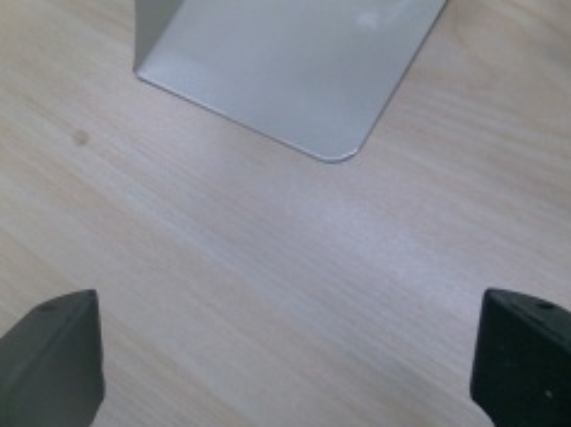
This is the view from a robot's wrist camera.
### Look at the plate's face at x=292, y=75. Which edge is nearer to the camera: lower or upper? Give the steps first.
Normal (right, down, forward): [-0.13, -0.34, -0.93]
Result: lower

